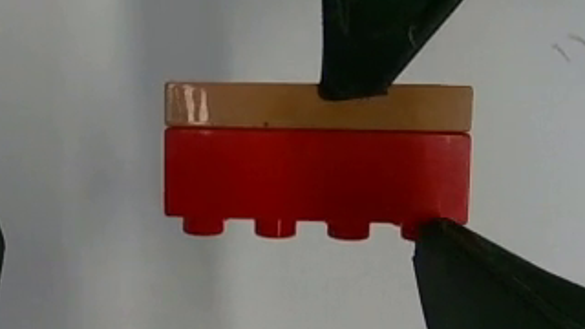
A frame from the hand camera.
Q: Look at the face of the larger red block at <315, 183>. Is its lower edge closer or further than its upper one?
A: Further.
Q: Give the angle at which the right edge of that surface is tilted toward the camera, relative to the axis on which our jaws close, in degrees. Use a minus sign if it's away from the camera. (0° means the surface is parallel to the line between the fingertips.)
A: 7
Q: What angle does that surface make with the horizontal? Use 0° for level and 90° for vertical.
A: 29 degrees.
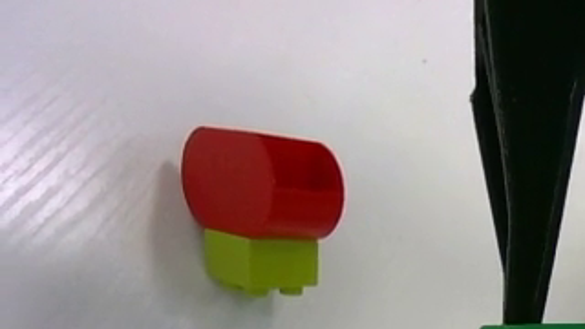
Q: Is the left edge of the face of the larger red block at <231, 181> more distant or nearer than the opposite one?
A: More distant.
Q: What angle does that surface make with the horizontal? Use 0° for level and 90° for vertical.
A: 88 degrees.
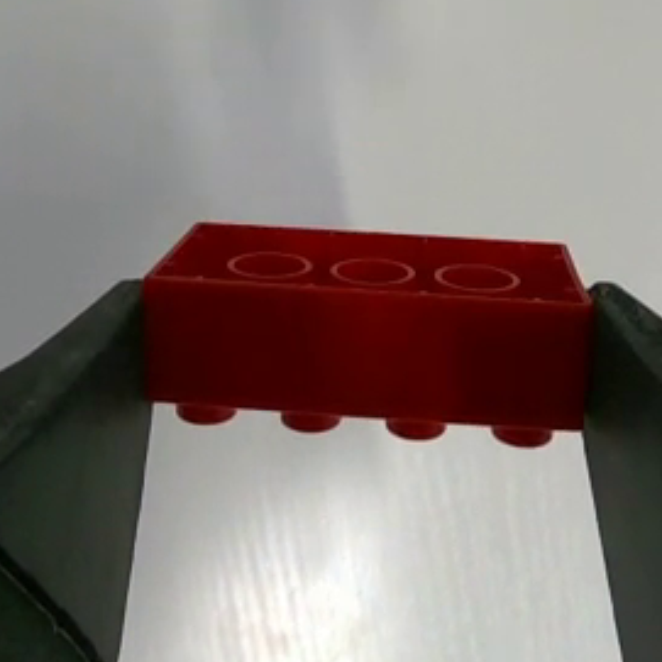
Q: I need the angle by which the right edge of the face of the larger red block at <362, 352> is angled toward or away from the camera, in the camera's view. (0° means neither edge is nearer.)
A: Toward by 5 degrees.
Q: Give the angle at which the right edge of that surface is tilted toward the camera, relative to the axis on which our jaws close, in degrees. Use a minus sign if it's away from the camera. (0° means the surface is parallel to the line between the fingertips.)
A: 4
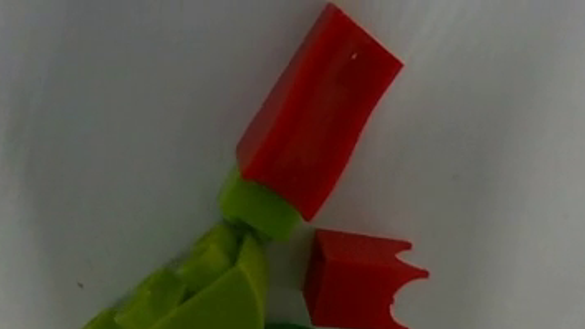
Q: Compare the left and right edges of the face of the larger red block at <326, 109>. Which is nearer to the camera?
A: Left.
